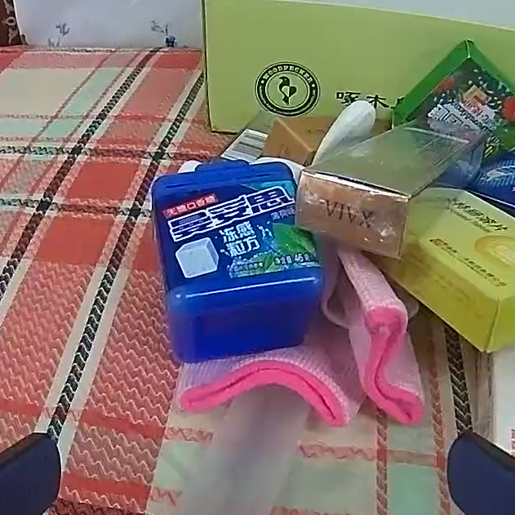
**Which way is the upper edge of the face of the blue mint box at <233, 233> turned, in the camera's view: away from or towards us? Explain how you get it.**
Normal (right, down, forward): (0.08, -0.50, -0.86)
Result: Away

